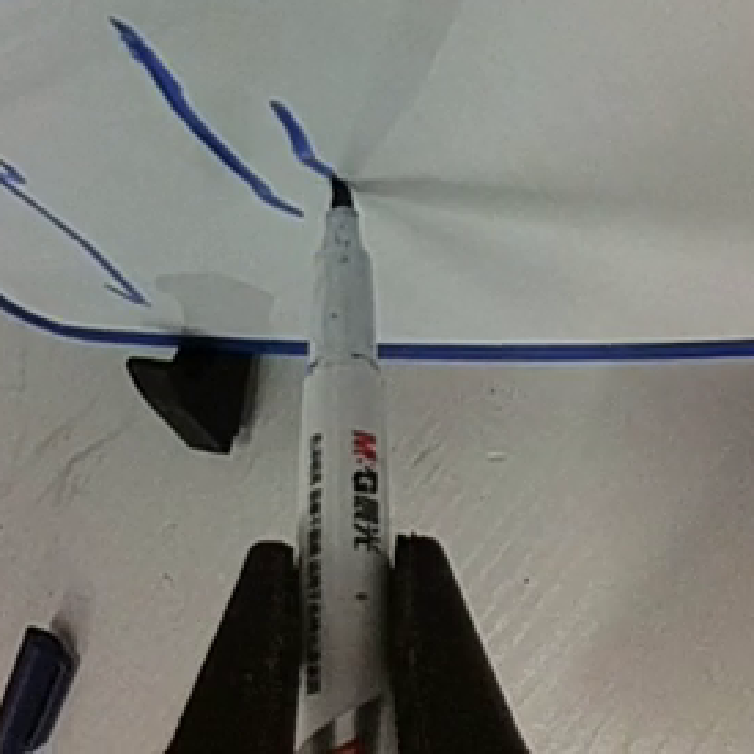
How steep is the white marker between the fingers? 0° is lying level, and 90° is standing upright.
24 degrees
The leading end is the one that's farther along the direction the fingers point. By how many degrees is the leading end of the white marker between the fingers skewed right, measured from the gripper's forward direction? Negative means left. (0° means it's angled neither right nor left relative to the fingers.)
0
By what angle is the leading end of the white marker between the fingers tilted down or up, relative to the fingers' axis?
10 degrees up
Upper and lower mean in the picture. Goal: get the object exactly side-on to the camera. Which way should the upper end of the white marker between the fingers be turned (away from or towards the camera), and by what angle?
turn it 35 degrees towards the camera
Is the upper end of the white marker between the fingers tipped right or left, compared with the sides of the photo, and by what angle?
0 degrees
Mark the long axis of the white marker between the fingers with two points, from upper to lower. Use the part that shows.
(343, 179) and (345, 753)
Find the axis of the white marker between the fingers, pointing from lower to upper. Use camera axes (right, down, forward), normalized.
(-0.03, -0.80, 0.60)
